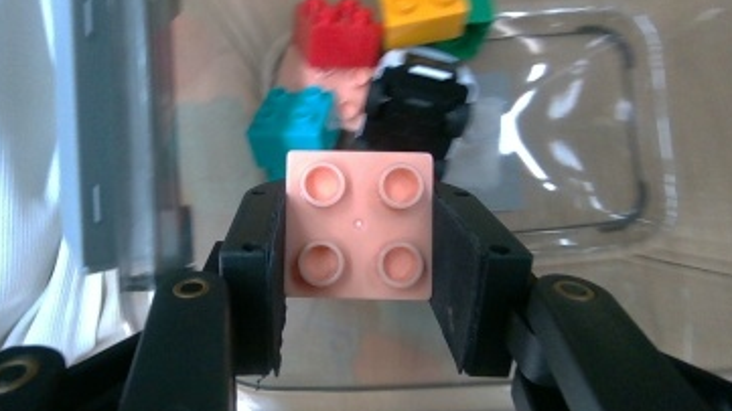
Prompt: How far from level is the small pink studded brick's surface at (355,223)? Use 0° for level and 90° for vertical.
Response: 2°

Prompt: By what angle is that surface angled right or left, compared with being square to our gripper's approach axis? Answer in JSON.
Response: {"direction": "left", "degrees": 2}

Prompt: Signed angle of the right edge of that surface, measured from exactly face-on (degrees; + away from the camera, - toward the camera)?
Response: 4

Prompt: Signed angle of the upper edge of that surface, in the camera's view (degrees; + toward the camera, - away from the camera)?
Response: 3

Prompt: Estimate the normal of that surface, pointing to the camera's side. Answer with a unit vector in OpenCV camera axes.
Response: x=0.10, y=0.00, z=-0.99

